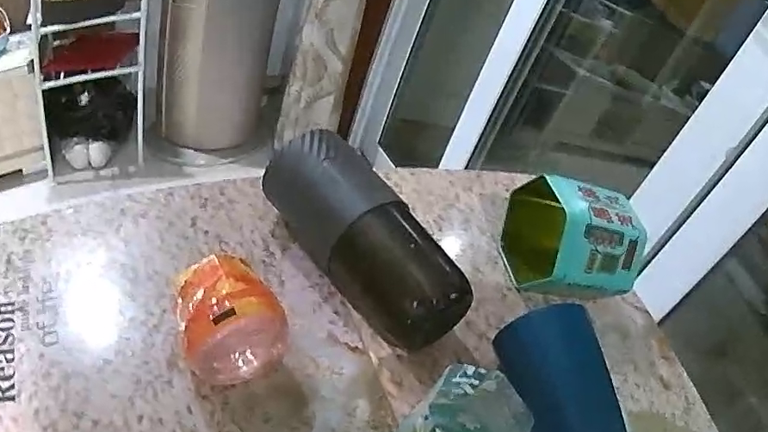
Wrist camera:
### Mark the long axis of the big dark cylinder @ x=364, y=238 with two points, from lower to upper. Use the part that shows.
x=439, y=340 and x=286, y=140

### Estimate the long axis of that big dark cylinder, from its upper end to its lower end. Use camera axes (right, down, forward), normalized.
x=0.55, y=0.72, z=-0.42

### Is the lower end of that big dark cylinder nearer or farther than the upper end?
nearer

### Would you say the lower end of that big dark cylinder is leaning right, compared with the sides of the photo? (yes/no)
yes

